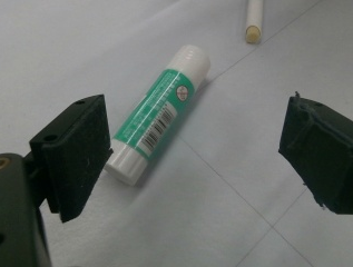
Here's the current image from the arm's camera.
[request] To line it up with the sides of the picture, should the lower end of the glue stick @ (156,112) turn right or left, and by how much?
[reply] turn it right by 35 deg
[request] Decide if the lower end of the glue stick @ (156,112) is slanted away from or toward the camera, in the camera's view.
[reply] toward
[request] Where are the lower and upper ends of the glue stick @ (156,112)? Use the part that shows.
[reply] (112,175) and (201,50)
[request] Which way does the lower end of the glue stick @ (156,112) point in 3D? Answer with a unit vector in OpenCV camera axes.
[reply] [-0.49, 0.77, -0.40]
